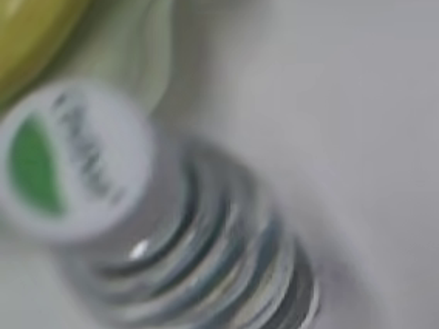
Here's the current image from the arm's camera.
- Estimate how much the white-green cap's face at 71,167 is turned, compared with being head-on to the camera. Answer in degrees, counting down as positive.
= -17
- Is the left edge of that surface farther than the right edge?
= yes
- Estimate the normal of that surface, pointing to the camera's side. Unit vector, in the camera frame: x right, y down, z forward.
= [-0.20, -0.29, -0.94]
